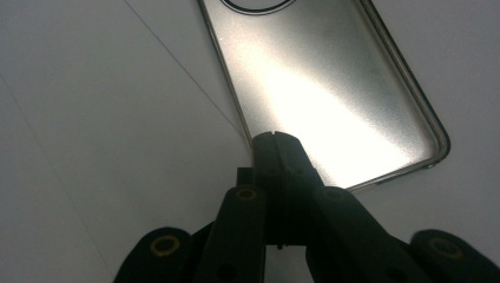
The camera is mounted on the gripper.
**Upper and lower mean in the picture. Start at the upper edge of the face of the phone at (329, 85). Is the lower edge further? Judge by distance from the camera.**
Nope.

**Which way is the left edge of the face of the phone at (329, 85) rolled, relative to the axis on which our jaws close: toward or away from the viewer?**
Away.

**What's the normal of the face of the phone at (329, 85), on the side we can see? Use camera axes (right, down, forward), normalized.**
(-0.16, -0.21, -0.96)

